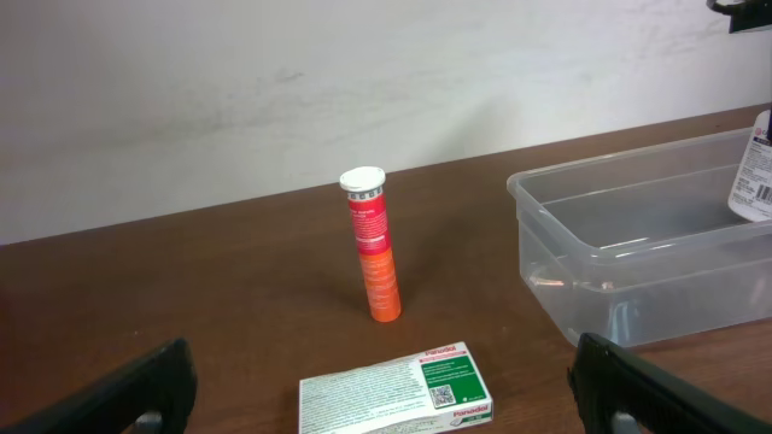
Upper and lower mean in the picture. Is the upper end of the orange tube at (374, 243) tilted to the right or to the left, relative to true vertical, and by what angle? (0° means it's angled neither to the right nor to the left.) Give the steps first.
Ends: upper (361, 167); lower (387, 321)
Axis, lower to upper (right, down, forward): x=-0.12, y=-0.84, z=-0.53
Up: x=-0.14, y=-0.86, z=-0.49
Result: 1° right
